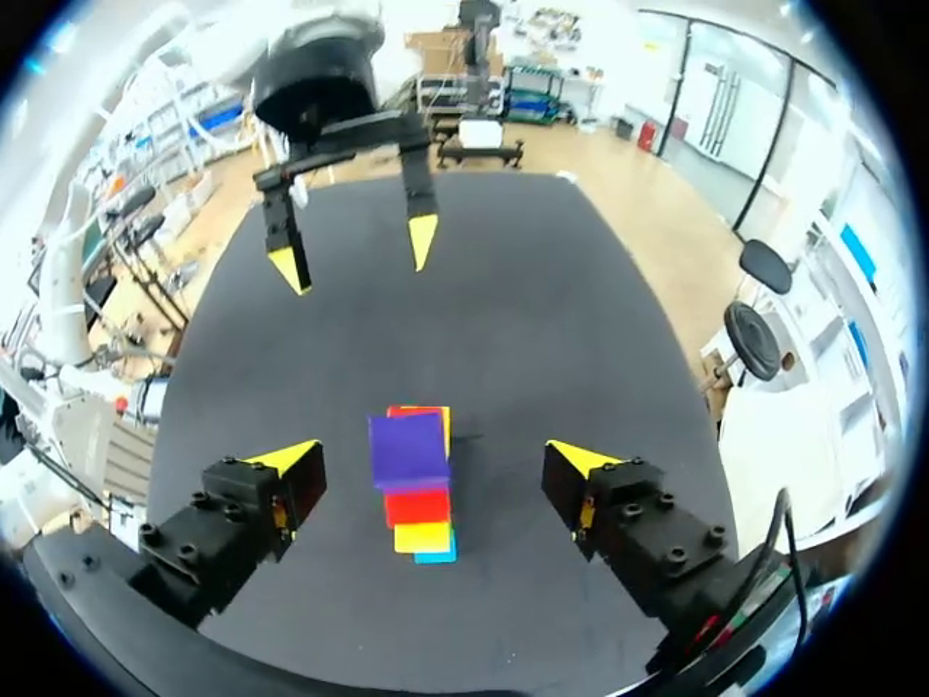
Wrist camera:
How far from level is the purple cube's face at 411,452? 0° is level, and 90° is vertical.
10 degrees
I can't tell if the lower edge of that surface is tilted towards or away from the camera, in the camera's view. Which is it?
Towards
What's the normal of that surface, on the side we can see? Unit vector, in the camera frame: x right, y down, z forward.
(-0.02, -0.66, -0.75)
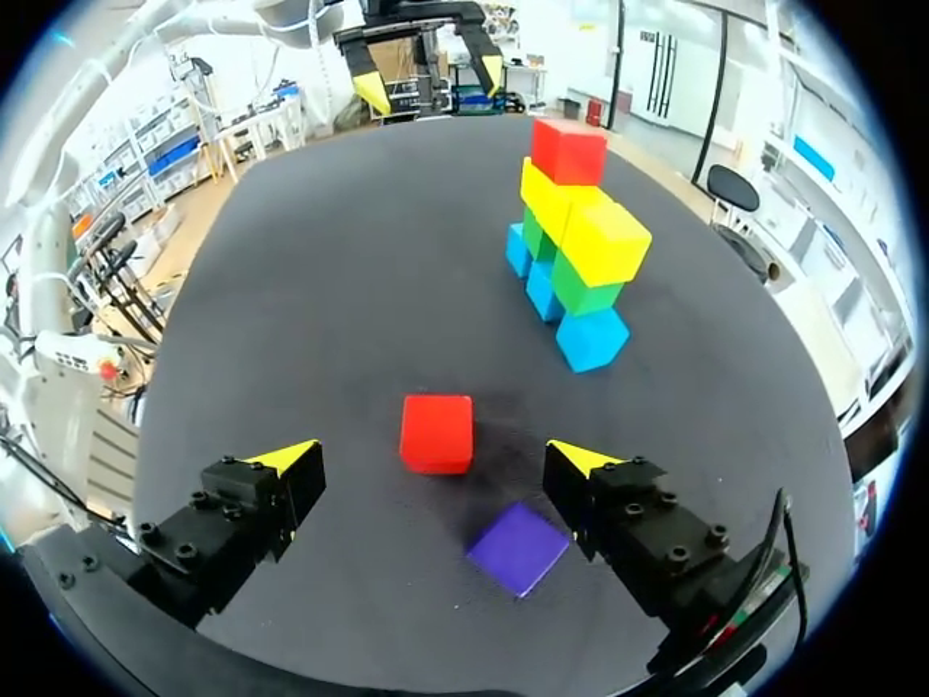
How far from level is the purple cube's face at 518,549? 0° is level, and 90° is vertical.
0 degrees
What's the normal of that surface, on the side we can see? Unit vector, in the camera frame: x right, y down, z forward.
(0.02, -0.57, -0.82)
